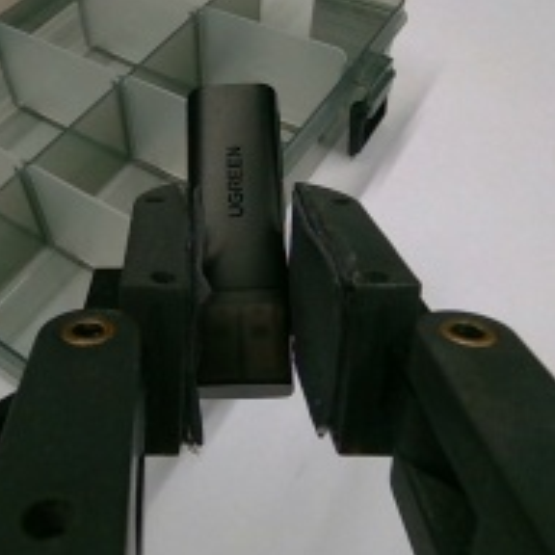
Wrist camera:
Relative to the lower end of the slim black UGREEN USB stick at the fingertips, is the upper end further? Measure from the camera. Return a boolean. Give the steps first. Ends: upper (232, 86); lower (246, 396)
Axis, lower to upper (right, down, forward): [-0.06, -0.95, 0.29]
Result: true
